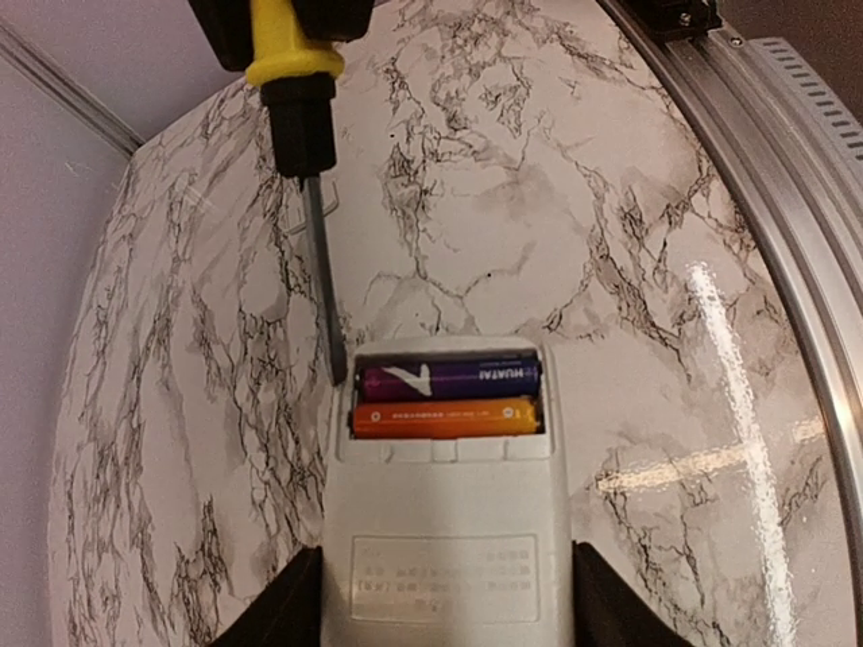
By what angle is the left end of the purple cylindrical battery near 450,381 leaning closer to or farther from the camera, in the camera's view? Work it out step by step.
Ends: left 360,384; right 540,376
Axis, right to left (right, down, forward): x=-0.99, y=0.06, z=0.09
Result: 3° farther from the camera.
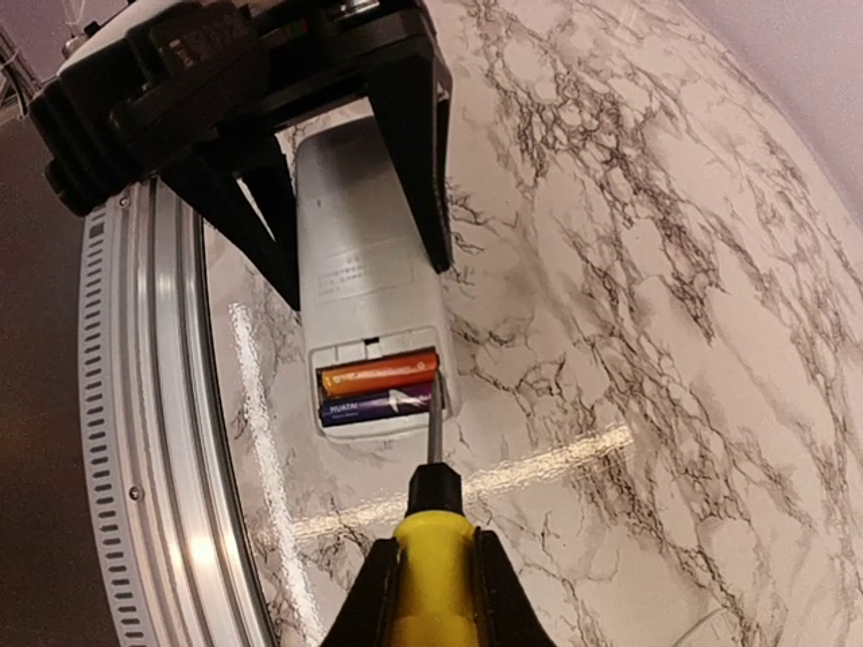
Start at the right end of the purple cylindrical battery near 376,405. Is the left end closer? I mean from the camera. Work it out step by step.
Ends: left 319,414; right 434,396
Axis, right to left (right, down, forward): x=-0.97, y=0.19, z=0.12
Result: Nope.
